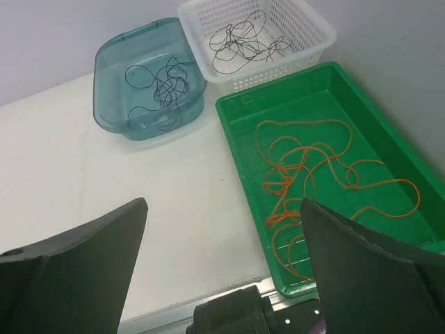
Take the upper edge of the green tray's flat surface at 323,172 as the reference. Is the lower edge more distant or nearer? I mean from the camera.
nearer
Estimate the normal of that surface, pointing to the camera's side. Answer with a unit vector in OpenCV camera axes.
[-0.21, -0.56, -0.80]
